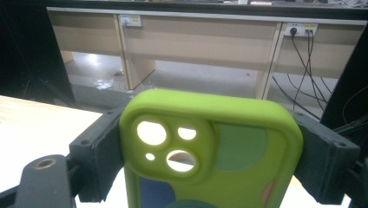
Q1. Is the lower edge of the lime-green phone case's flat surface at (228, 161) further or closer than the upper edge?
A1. further

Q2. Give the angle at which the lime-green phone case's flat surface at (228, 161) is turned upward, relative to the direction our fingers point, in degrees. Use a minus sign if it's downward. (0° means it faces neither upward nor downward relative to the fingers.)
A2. -2

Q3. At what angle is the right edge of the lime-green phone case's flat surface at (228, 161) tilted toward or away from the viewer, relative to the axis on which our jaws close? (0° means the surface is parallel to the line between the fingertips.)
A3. toward by 6 degrees

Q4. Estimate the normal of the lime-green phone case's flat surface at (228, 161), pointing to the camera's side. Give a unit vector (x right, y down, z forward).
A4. x=-0.10, y=0.33, z=-0.94

